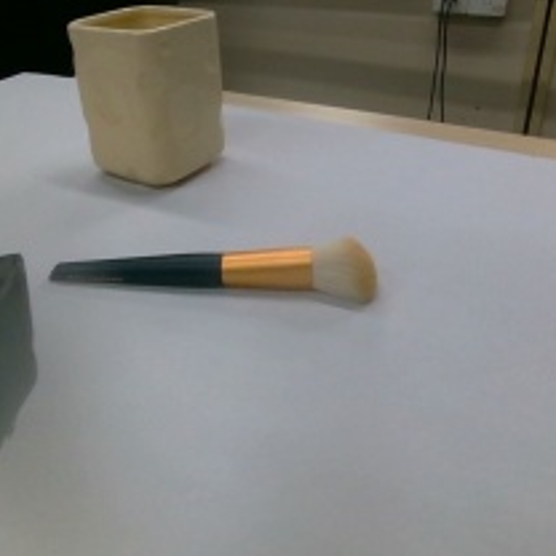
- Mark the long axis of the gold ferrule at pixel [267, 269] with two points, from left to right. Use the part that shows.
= [222, 271] and [312, 267]
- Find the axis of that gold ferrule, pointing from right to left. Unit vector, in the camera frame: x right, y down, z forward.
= [-0.99, 0.04, 0.13]
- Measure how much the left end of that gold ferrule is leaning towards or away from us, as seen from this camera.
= away from us by 8°
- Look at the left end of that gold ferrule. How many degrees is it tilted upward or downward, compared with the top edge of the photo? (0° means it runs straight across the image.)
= downward by 2°
